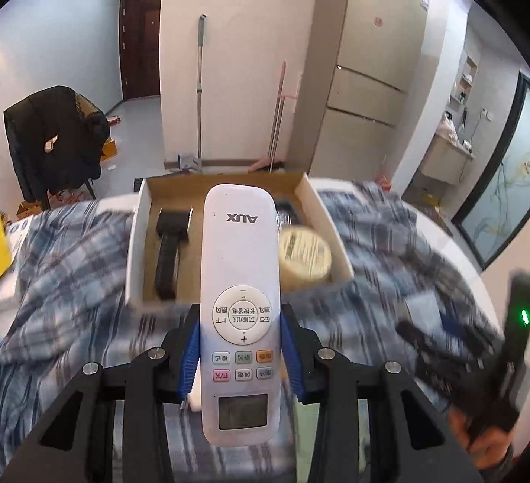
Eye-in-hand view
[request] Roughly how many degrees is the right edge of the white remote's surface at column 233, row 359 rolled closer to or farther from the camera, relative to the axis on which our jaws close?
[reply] 8 degrees farther from the camera.
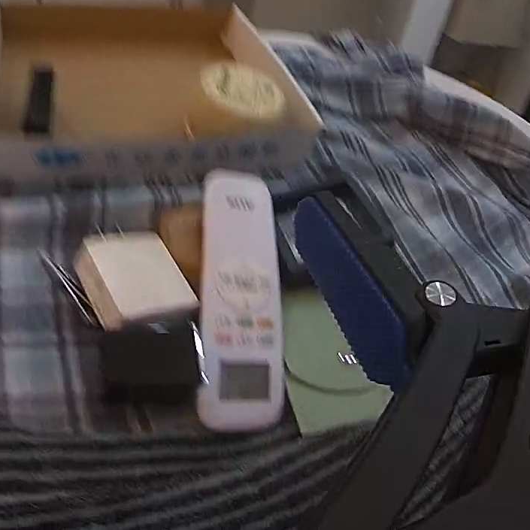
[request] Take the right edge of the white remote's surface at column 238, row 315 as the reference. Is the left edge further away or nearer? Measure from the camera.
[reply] Nearer.
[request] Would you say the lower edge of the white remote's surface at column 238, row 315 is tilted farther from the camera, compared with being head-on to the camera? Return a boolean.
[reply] False
